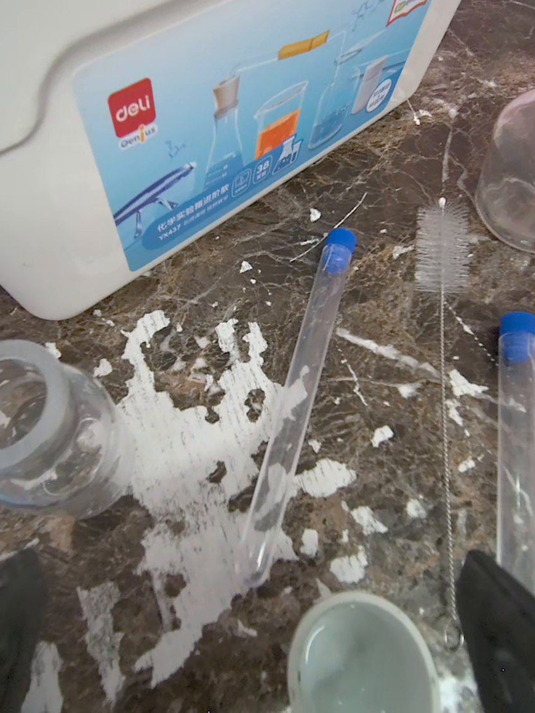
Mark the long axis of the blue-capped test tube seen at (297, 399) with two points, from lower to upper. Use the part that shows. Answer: (245, 586) and (344, 229)
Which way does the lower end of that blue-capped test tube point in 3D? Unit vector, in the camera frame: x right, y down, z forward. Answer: [-0.30, 0.88, -0.37]
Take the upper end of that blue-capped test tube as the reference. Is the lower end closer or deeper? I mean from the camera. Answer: Closer
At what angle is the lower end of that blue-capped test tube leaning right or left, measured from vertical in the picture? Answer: 16 deg left
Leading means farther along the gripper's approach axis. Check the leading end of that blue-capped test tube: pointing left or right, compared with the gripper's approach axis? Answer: Right
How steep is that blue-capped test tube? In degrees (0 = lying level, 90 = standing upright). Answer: 1 deg
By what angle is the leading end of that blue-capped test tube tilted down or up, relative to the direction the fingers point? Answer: 38 deg up
